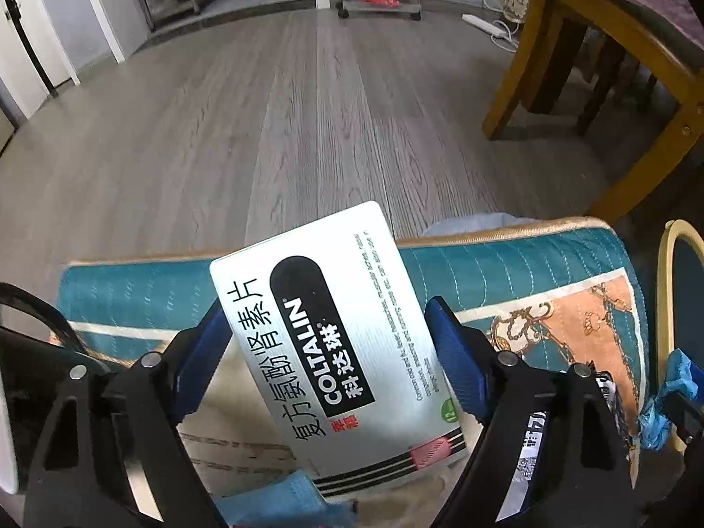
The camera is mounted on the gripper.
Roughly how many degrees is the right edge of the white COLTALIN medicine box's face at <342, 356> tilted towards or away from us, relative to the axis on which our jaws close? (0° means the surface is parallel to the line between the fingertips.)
1° towards.
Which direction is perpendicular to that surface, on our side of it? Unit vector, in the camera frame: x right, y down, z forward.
[0.07, -0.09, -0.99]
